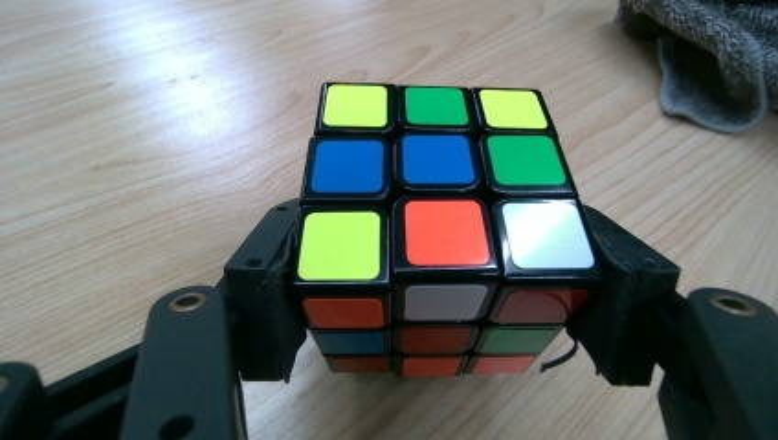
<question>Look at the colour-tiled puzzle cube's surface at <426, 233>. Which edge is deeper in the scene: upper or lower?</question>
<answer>upper</answer>
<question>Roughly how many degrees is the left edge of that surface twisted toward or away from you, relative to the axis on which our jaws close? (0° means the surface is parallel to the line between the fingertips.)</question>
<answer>0°</answer>
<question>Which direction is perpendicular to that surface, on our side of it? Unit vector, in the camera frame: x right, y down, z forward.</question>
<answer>[0.00, -0.54, -0.84]</answer>
